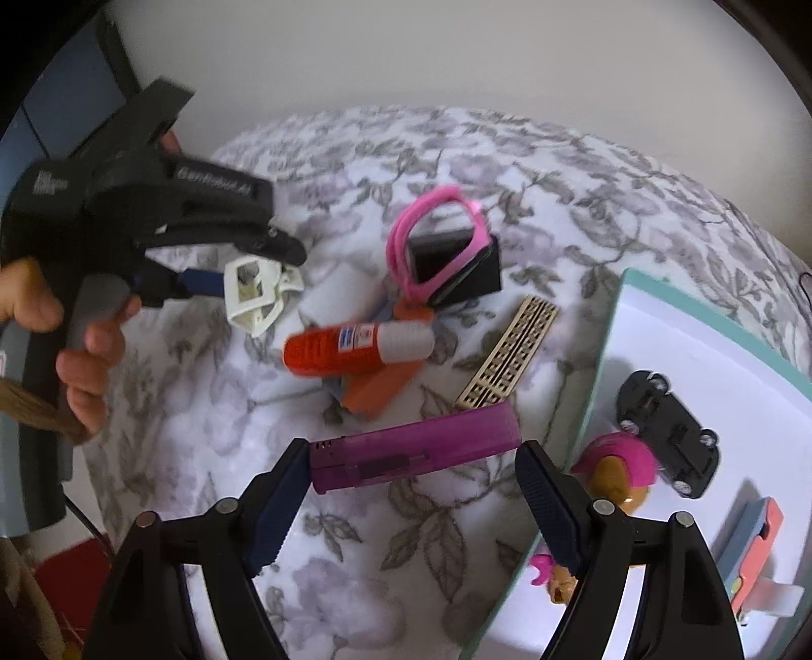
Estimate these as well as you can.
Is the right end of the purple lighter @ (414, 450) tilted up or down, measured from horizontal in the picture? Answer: Up
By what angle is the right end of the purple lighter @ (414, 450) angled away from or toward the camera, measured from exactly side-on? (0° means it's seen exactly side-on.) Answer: 3° away
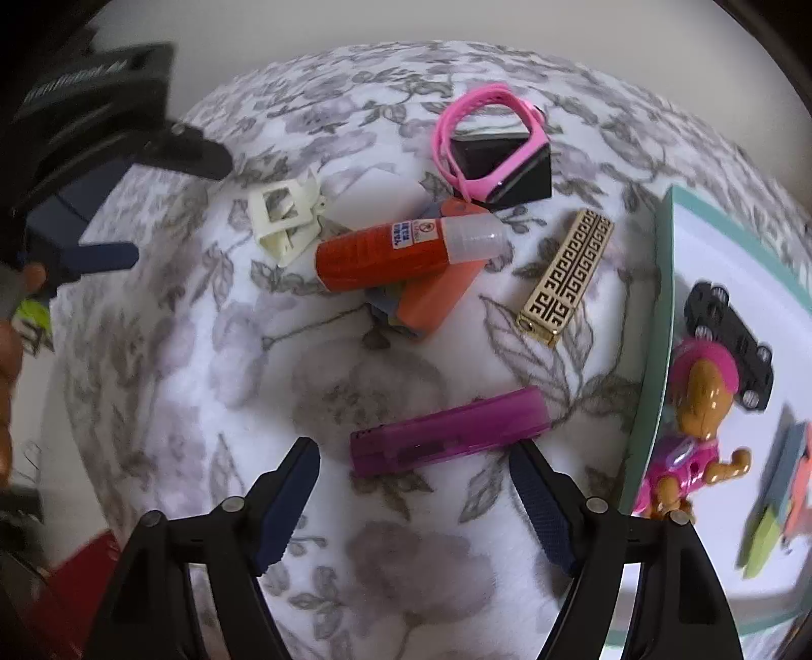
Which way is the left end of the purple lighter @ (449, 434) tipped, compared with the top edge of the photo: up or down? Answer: Down
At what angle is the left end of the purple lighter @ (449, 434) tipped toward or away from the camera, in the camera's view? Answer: 3° away
